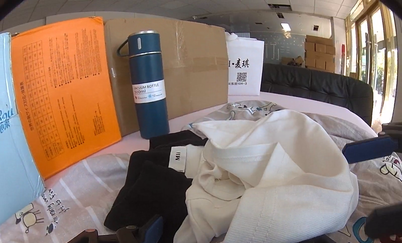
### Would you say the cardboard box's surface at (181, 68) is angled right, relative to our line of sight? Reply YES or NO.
YES

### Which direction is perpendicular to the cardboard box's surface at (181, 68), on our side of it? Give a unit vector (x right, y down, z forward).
[0.74, 0.16, -0.65]

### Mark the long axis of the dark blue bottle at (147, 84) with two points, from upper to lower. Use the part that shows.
(141, 31) and (155, 137)

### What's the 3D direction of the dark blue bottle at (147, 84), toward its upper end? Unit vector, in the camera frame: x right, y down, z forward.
[-0.06, -0.95, -0.31]

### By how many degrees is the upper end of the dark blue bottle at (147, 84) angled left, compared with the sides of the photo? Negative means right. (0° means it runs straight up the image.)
7

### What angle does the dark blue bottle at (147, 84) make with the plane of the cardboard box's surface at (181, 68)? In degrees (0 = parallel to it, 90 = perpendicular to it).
0 deg

